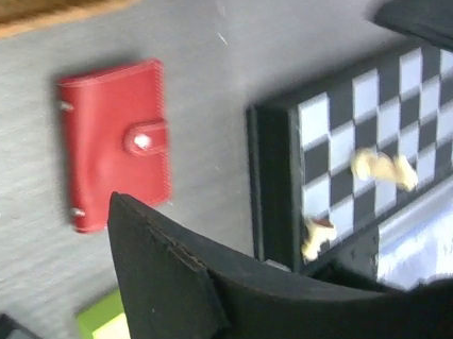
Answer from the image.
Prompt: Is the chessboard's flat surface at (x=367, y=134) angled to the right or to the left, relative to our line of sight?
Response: to the right

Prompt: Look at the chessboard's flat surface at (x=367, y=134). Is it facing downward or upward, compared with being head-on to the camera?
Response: downward

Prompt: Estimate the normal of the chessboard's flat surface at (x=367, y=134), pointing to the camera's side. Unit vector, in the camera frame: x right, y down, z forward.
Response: [0.77, 0.21, -0.60]

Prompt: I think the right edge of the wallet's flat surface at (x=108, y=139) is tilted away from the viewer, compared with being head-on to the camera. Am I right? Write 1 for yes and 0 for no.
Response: 1

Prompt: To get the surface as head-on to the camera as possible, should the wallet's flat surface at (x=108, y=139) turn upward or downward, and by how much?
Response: turn it 12° upward

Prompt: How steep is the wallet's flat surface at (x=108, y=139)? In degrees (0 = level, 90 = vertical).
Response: 1°

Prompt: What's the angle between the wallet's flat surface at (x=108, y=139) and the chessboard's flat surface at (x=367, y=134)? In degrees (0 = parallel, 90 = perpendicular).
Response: 1°

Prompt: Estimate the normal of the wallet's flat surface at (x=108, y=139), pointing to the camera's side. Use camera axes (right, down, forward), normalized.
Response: [0.76, 0.21, -0.61]

